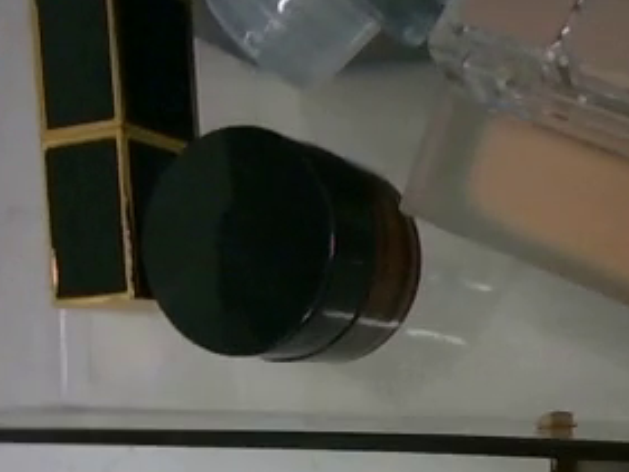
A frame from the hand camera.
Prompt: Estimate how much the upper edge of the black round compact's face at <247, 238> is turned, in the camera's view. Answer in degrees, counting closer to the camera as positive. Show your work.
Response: Normal (right, down, forward): x=-0.56, y=-0.20, z=-0.80
Result: -14

